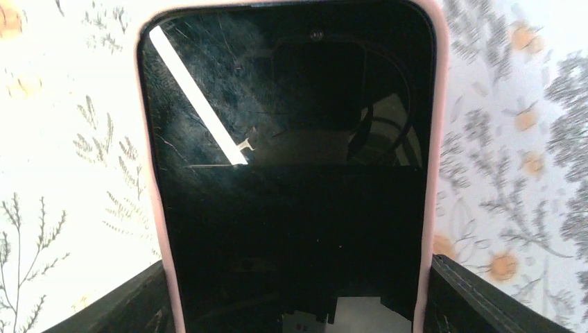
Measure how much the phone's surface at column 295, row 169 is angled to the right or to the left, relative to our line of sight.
0 deg
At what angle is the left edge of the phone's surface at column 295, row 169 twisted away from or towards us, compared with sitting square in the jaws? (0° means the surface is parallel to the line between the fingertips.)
Towards us by 2 deg
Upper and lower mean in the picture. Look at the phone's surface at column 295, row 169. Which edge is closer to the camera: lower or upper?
The upper edge
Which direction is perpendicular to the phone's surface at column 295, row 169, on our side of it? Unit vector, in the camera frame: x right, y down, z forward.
x=-0.01, y=0.23, z=-0.97
